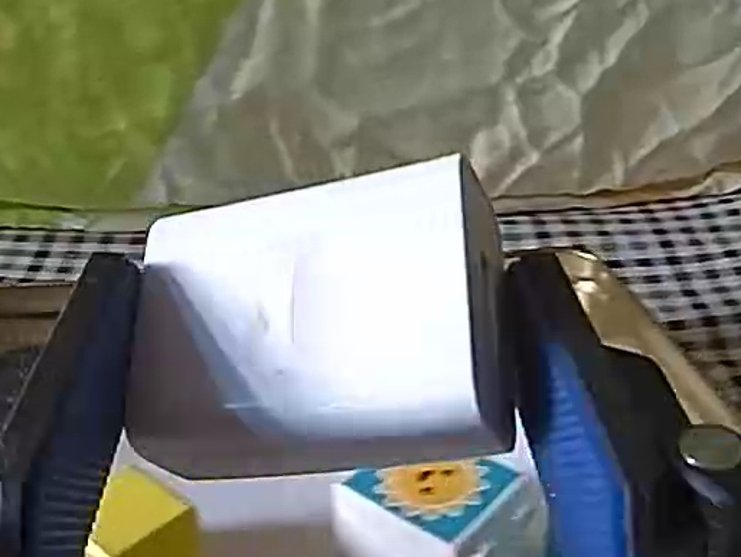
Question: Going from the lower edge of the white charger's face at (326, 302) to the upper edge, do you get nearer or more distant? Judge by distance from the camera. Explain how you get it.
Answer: Normal (right, down, forward): (-0.36, -0.32, -0.88)
Result: More distant.

